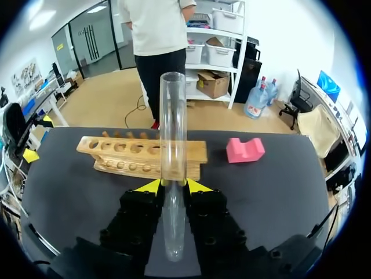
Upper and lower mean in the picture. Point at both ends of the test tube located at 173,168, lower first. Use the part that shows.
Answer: 174,261 and 175,72
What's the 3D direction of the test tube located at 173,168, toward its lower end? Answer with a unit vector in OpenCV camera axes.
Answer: (0.00, 0.99, -0.15)
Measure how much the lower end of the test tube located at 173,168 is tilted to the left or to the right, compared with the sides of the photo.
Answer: 0 deg
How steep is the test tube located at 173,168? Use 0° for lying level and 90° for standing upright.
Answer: 29 deg
